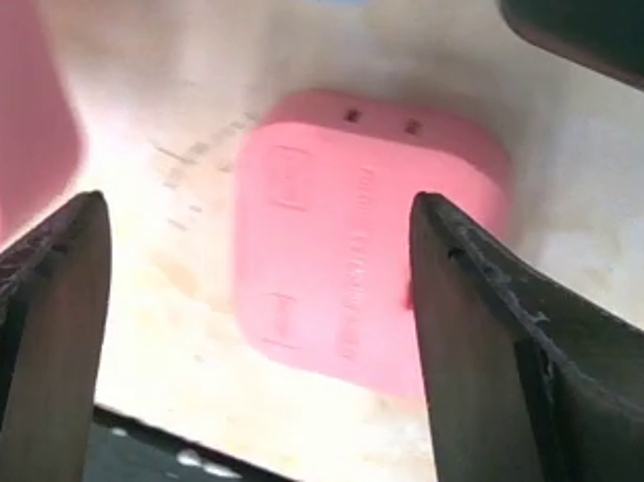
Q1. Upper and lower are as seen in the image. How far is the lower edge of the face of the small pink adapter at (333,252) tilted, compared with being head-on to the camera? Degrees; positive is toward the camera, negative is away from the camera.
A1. -32

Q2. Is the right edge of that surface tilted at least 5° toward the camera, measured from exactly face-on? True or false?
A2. True.

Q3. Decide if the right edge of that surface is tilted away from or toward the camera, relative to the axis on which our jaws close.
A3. Toward the camera.

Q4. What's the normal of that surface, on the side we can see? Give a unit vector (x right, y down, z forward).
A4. x=-0.31, y=0.49, z=-0.82

